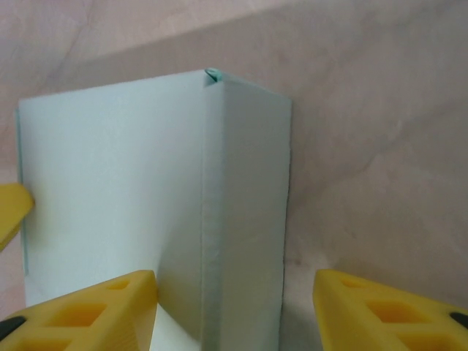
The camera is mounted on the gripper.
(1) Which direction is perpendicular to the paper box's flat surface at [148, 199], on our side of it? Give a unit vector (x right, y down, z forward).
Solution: (-0.60, 0.05, -0.80)
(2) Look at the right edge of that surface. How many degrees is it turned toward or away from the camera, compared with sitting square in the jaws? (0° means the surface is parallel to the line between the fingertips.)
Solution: toward by 37 degrees
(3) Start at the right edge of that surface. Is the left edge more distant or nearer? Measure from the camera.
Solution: more distant
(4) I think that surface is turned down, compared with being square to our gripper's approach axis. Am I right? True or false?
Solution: false
